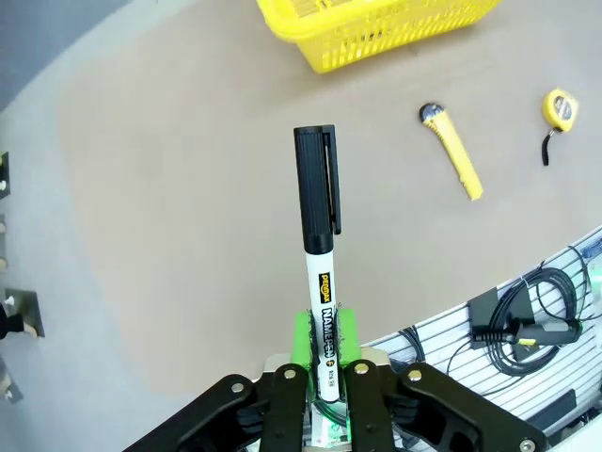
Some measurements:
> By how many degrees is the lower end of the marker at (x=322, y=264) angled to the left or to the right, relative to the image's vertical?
4 degrees to the right
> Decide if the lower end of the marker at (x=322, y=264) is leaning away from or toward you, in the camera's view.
away from me
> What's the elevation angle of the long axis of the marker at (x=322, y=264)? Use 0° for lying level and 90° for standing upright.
14 degrees
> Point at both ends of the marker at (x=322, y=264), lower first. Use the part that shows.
(x=329, y=401) and (x=312, y=126)
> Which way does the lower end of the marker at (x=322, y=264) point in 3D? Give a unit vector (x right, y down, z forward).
x=0.08, y=0.96, z=0.28
